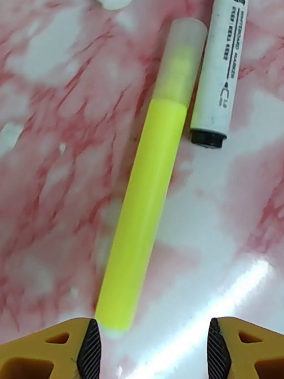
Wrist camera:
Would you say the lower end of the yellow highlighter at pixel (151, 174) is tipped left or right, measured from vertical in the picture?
left

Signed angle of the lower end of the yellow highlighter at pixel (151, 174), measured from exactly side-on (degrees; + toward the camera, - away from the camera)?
0

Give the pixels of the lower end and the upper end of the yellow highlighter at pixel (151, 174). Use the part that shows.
(111, 329) and (190, 18)

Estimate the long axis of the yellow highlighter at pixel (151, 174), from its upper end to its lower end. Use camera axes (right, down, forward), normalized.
x=-0.25, y=0.97, z=0.04

